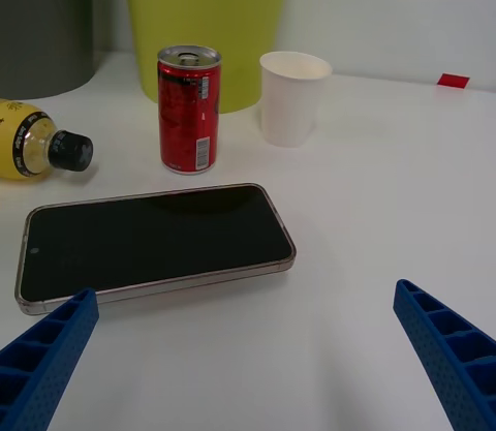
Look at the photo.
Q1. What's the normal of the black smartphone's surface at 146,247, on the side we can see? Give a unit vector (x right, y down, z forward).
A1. (0.06, -0.73, -0.68)

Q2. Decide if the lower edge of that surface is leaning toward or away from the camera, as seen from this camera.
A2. Toward the camera.

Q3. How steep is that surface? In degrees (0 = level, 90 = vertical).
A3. 2 degrees.

